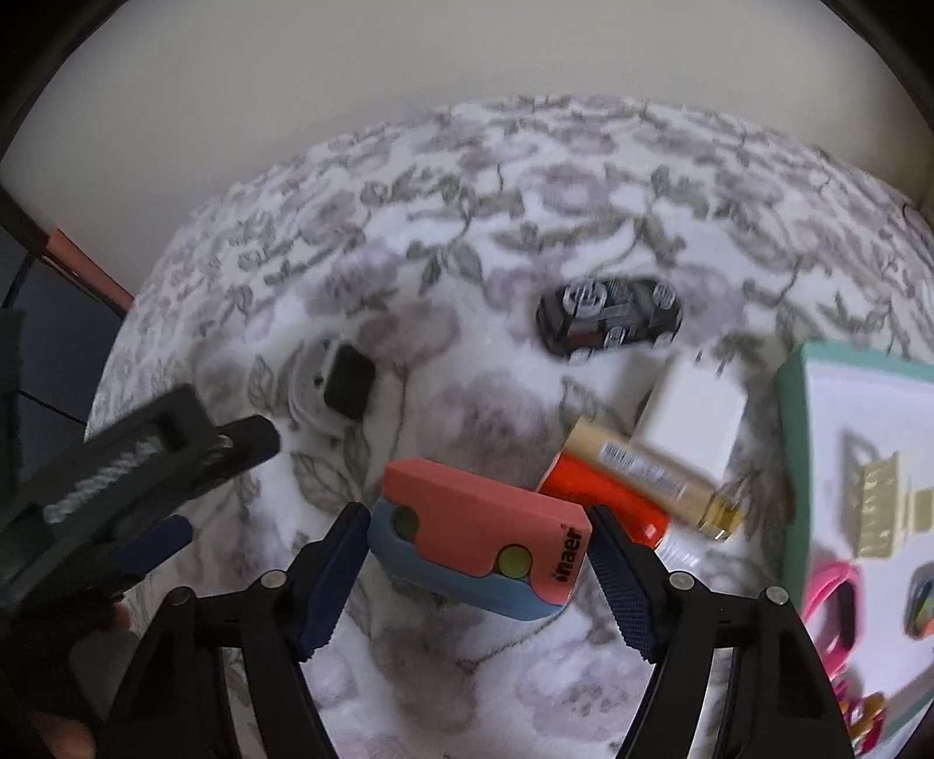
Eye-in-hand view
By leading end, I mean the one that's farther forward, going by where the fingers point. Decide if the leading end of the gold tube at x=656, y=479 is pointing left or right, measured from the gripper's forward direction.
left
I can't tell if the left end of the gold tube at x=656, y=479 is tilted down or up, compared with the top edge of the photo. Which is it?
up
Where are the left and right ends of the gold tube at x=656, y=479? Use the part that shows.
x=573, y=429 and x=737, y=529
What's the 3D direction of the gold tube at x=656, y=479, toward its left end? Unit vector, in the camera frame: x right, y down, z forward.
(-0.78, -0.45, 0.44)
